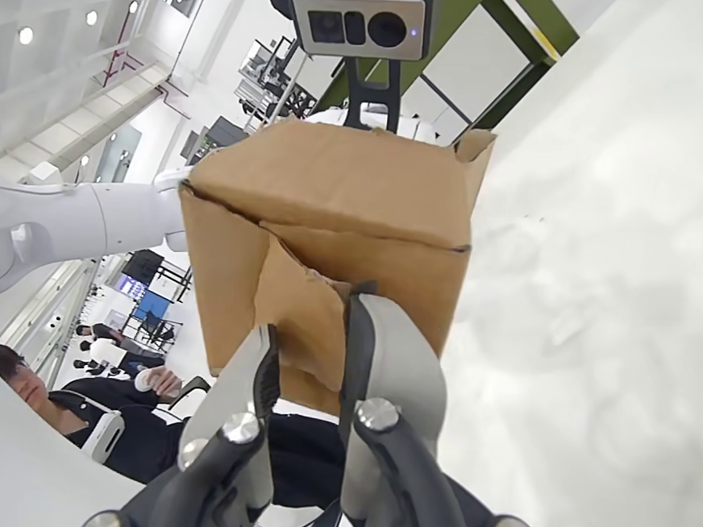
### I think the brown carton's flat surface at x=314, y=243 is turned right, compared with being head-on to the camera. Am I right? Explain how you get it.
Normal (right, down, forward): [-0.16, 0.34, -0.93]
Result: no

